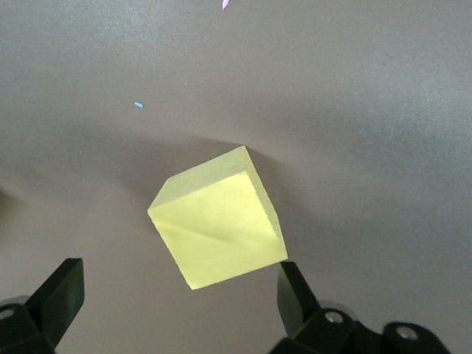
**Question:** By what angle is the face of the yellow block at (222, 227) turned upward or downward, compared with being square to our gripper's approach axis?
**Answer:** 10° downward

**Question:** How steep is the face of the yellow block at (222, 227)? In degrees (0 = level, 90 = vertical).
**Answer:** 0°

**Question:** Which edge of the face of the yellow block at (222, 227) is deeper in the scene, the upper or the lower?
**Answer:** the lower edge

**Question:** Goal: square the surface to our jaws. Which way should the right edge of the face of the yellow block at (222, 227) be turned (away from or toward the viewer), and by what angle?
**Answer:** turn it 8° away from the viewer

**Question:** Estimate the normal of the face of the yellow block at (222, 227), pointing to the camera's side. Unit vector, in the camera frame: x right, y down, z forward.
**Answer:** x=-0.03, y=0.32, z=-0.95

